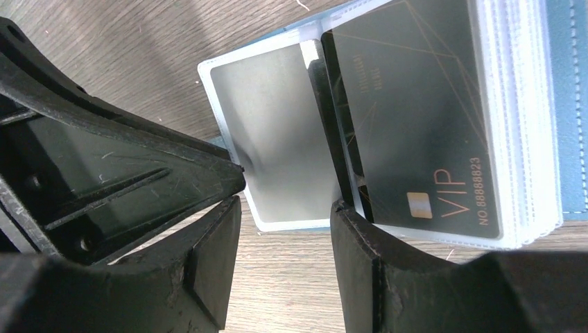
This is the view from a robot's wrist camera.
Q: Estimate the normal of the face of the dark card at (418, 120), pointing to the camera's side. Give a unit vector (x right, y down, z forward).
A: [-0.64, 0.34, -0.68]
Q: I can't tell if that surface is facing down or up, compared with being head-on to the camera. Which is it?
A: Down
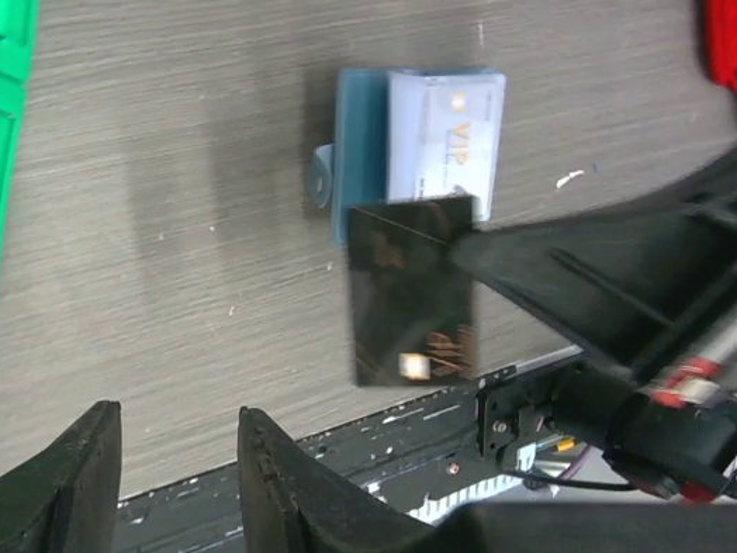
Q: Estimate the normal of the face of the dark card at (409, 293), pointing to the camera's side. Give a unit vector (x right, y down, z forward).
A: [-0.04, 0.23, -0.97]
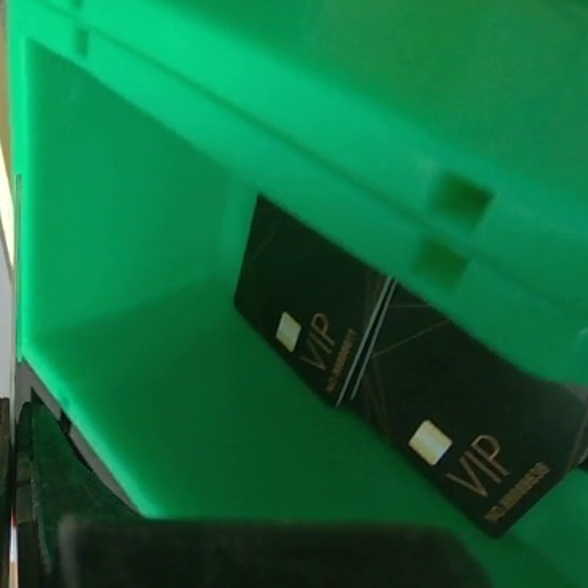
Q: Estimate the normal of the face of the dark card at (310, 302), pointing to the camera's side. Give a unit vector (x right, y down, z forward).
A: [-0.73, 0.23, -0.64]
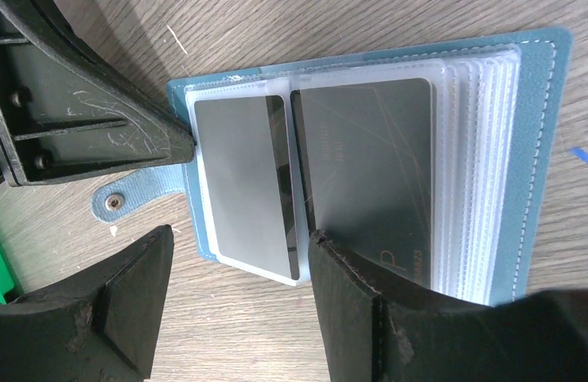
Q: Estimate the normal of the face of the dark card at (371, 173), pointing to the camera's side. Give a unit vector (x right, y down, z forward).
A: [-0.65, 0.30, -0.70]
